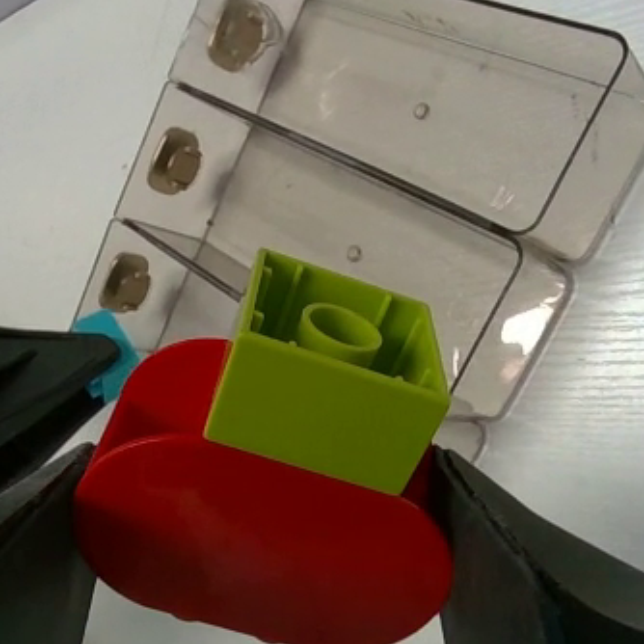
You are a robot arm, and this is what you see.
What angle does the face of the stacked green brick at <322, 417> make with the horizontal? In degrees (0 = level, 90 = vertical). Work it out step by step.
Normal (right, down, forward): x=-0.02, y=0.45, z=-0.89
Up: x=-0.59, y=-0.13, z=-0.80
Result: 49°.
